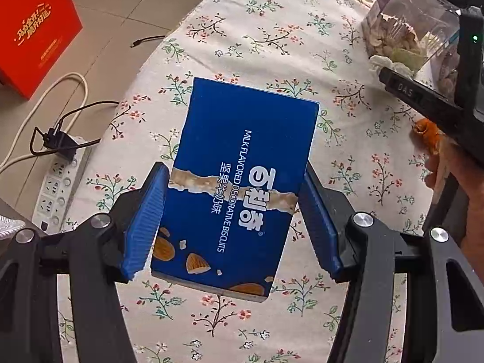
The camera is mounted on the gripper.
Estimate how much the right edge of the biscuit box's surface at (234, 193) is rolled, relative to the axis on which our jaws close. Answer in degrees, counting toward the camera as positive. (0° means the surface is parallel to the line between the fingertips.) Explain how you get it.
Normal (right, down, forward): x=-0.01, y=0.09, z=-1.00
Line between the fingertips: x=1.00, y=0.00, z=0.05
Result: 4
